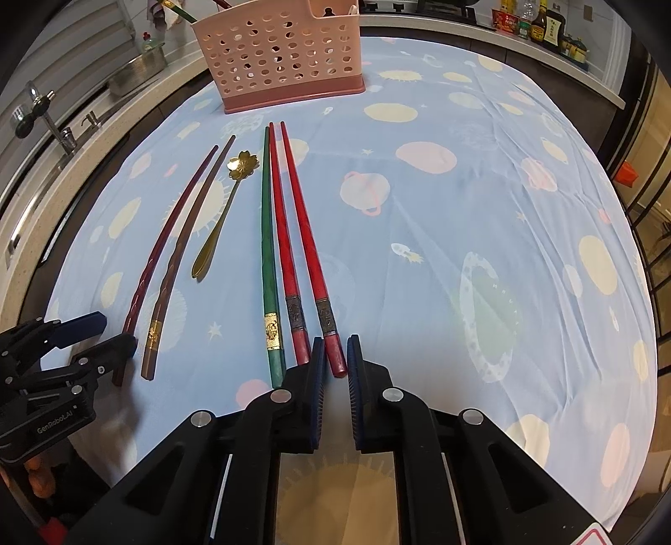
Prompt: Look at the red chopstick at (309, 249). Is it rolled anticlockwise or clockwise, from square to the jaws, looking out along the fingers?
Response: Anticlockwise.

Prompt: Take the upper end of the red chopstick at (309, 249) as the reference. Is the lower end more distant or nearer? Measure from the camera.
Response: Nearer.

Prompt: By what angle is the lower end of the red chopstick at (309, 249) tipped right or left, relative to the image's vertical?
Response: 13° right.

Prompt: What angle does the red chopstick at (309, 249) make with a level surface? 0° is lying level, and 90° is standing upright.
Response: 0°.

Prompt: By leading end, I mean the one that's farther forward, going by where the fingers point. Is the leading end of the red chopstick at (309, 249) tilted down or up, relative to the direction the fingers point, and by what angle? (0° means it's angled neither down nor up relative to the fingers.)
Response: 48° up.

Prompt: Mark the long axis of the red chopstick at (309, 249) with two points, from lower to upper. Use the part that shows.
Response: (341, 377) and (282, 121)

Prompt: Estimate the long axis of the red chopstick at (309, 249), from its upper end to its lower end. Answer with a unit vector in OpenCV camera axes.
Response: [0.24, 0.84, -0.48]

